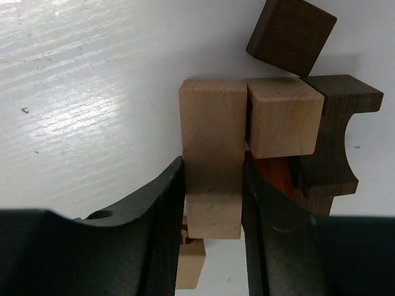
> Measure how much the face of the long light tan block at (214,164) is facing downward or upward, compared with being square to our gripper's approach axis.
Up by 25°.
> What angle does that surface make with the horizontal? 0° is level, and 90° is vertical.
9°.
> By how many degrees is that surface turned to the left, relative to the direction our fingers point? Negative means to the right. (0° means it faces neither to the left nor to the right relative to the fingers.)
-3
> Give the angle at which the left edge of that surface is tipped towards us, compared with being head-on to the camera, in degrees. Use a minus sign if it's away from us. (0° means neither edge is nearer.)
0
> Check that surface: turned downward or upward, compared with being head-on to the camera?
Down.
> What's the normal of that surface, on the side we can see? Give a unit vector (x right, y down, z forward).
x=-0.06, y=0.49, z=-0.87
